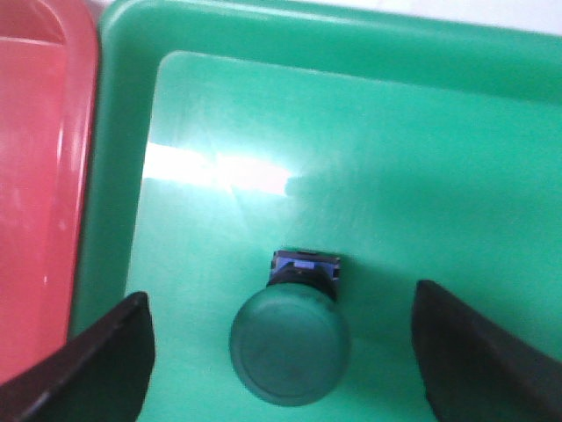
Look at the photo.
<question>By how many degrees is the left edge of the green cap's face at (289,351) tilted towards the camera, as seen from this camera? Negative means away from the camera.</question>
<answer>-5</answer>
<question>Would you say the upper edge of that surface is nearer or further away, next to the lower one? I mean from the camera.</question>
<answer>Nearer</answer>
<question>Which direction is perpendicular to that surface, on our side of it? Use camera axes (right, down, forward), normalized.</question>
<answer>[-0.09, 0.08, -0.99]</answer>
